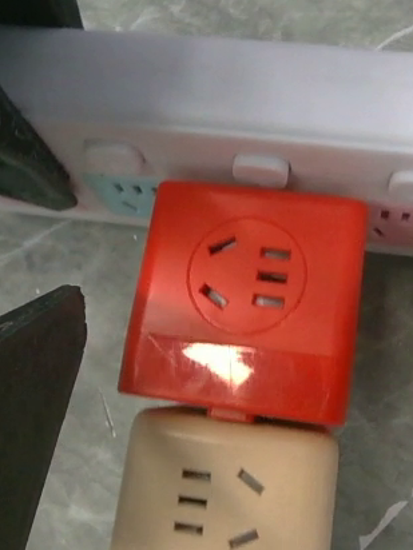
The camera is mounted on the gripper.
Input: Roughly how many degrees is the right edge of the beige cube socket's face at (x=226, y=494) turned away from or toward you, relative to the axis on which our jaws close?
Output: Toward by 5 deg.
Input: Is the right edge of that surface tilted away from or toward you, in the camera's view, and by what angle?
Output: Toward by 10 deg.
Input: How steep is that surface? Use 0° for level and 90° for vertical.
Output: 7 deg.
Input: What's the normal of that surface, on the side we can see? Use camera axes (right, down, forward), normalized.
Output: (-0.21, -0.12, -0.97)
